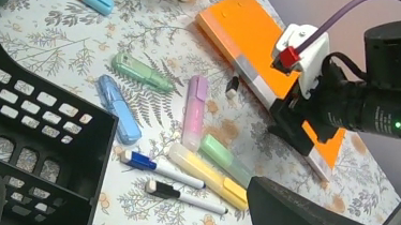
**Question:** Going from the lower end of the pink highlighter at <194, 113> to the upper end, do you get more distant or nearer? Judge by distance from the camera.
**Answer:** more distant

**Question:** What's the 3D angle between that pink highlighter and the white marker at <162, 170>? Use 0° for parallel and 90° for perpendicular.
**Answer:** 83 degrees

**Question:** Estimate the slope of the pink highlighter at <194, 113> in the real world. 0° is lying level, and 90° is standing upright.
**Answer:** 3 degrees

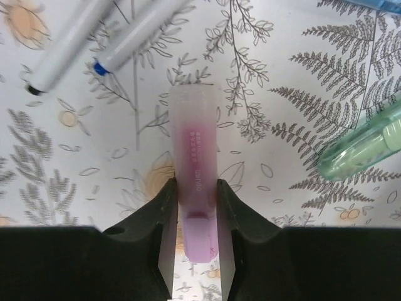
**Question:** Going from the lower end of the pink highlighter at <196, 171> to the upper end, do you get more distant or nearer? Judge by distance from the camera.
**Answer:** nearer

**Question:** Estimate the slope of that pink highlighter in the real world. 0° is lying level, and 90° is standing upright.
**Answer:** 3 degrees

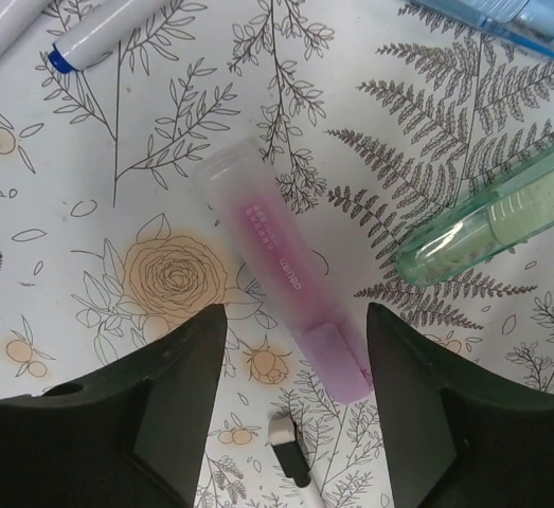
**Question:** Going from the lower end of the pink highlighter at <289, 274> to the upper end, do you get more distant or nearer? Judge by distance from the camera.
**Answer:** nearer

